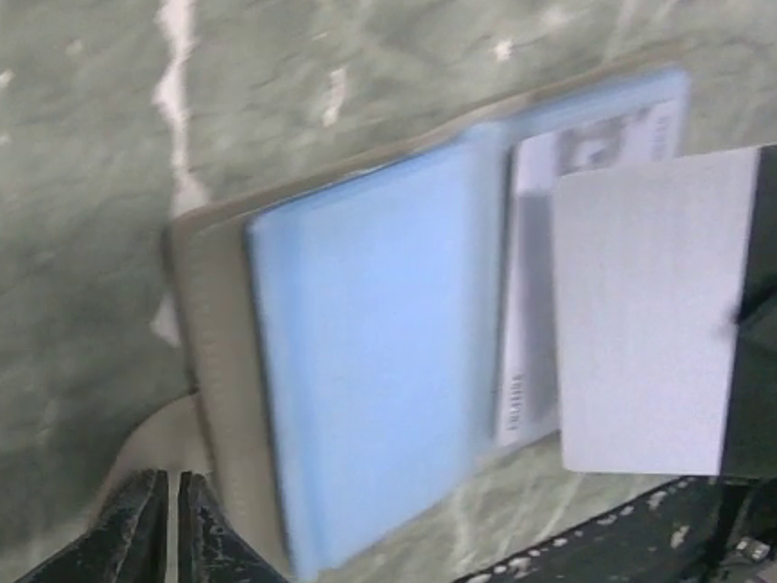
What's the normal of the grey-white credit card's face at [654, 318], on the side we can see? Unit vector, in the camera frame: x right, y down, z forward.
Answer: x=-0.19, y=0.51, z=-0.84
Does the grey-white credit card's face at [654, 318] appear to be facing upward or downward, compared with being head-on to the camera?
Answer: Down.
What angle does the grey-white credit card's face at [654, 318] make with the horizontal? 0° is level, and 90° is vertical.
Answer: 53 degrees.
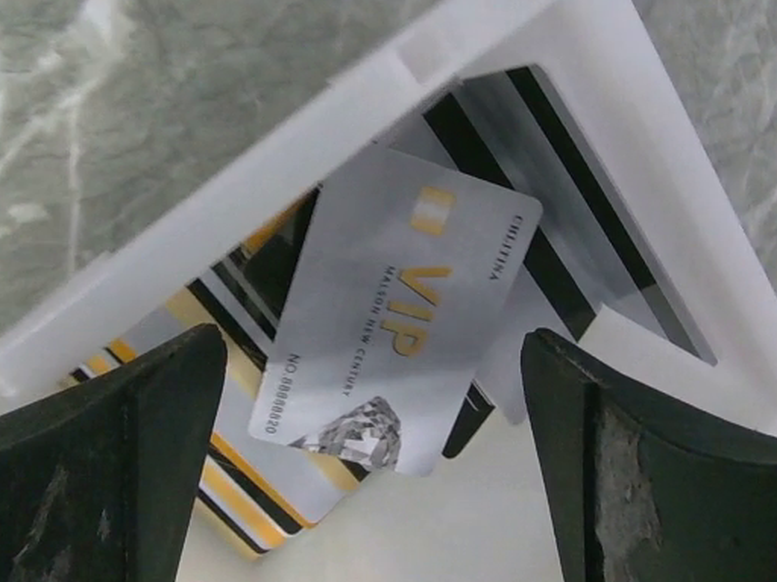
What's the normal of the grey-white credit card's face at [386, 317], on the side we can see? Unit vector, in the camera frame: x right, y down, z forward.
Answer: x=0.09, y=0.30, z=-0.95
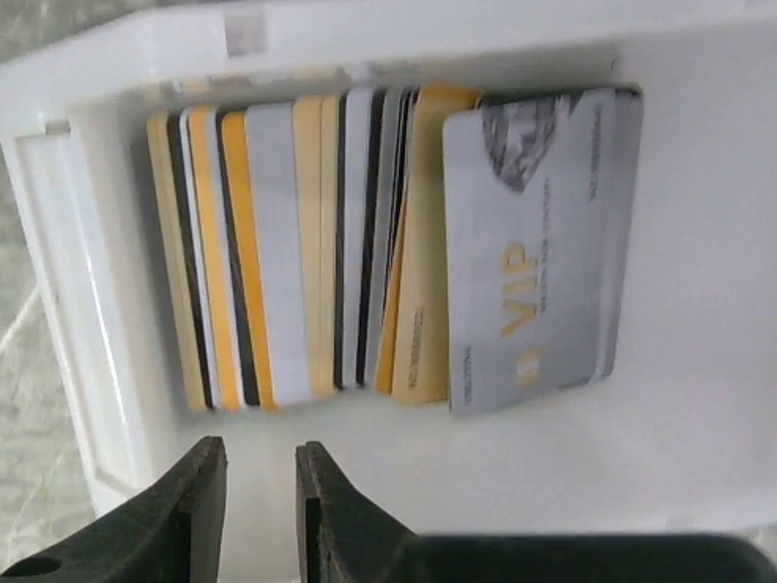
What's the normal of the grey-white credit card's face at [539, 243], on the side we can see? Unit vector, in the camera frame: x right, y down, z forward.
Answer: x=0.41, y=0.24, z=-0.88
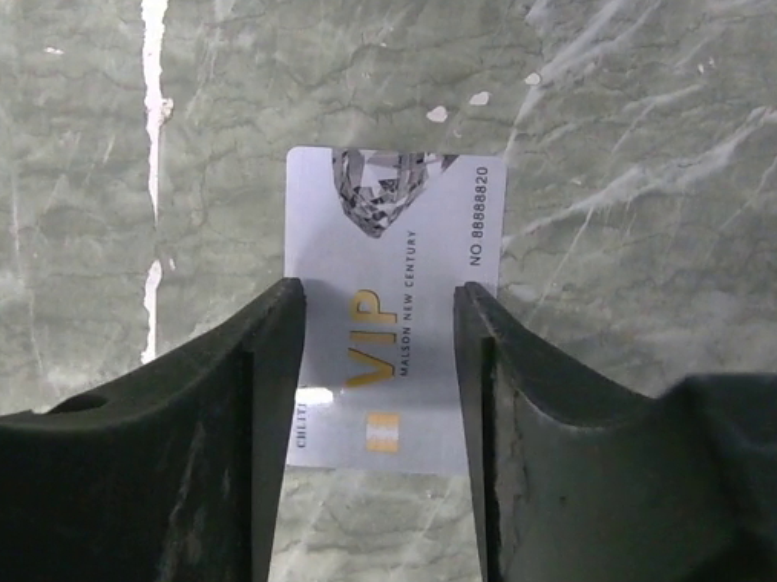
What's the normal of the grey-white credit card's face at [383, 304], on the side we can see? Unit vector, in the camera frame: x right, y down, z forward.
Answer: x=-0.04, y=0.28, z=-0.96
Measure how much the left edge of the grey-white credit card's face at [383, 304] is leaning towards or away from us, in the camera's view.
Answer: Away by 3 degrees.
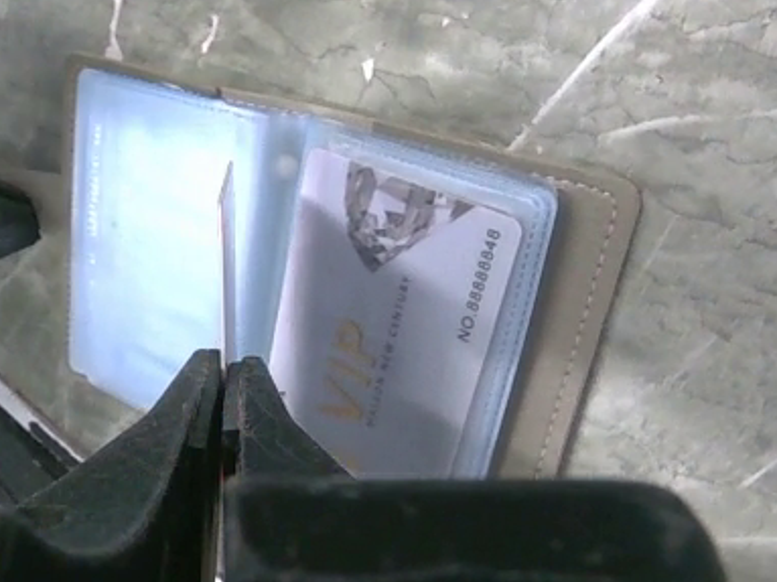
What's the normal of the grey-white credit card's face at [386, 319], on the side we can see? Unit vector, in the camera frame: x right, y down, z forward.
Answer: x=-0.54, y=0.21, z=-0.81
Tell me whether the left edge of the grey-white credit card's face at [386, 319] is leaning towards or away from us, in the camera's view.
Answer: Away.
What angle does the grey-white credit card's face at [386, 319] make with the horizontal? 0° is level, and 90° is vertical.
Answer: 3 degrees.
